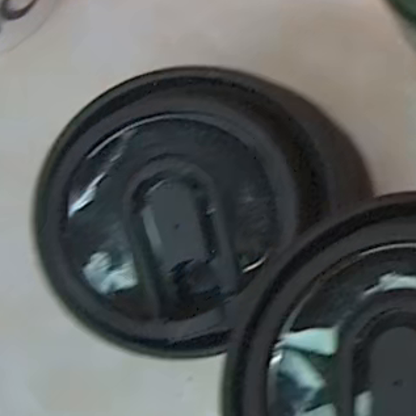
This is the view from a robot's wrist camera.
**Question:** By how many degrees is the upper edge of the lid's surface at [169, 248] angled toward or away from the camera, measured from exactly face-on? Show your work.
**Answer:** Normal (right, down, forward): [-0.34, 0.00, -0.94]
Result: 2 degrees toward

